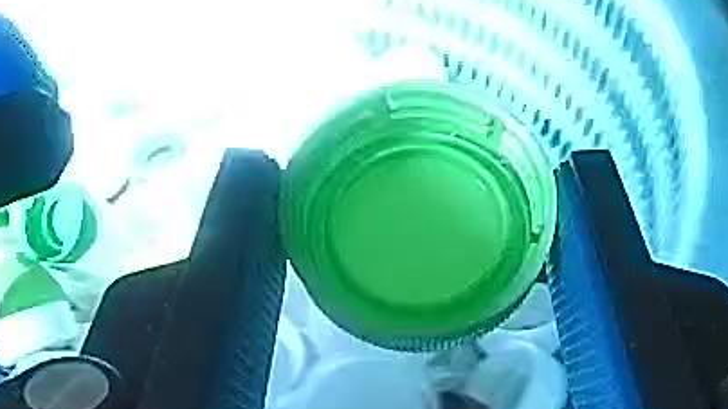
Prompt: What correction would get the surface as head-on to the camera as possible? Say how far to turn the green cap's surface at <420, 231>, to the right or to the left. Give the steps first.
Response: Normal (right, down, forward): [-0.19, -0.07, -0.98]
Result: turn it 8° to the right

